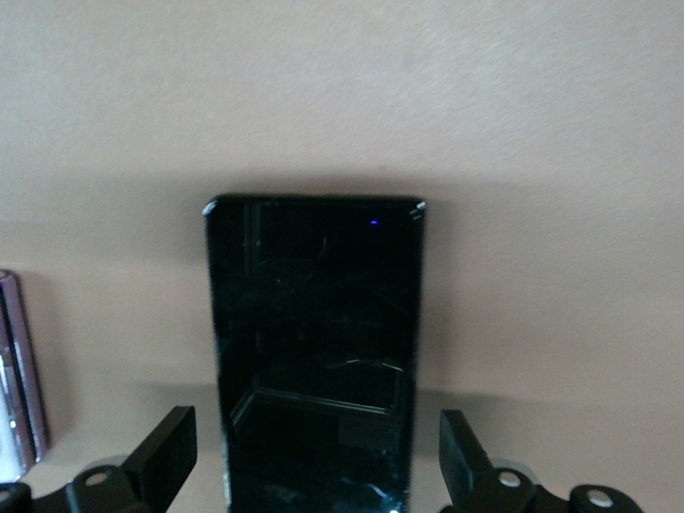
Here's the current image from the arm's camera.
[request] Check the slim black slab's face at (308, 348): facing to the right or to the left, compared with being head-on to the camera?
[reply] To the left.
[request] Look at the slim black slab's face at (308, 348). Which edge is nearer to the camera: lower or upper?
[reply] The upper edge.
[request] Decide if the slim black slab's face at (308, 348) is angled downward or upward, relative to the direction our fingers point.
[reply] Downward.
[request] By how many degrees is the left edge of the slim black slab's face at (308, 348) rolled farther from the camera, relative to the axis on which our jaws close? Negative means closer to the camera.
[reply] 6
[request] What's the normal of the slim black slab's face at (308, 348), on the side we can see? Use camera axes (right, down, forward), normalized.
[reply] (-0.10, 0.25, -0.96)
